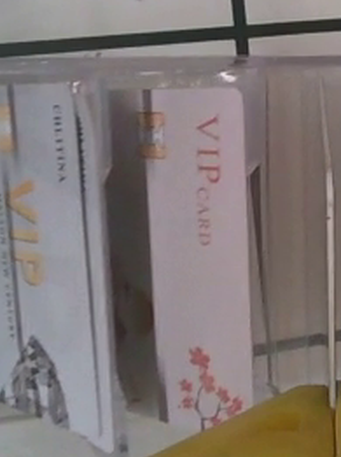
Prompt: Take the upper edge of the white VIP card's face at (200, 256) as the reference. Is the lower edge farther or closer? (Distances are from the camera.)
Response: farther

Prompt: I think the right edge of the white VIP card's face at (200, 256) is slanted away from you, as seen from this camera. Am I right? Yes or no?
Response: no

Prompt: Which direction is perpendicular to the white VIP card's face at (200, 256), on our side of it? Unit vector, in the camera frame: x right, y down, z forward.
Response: [-0.62, 0.19, -0.76]

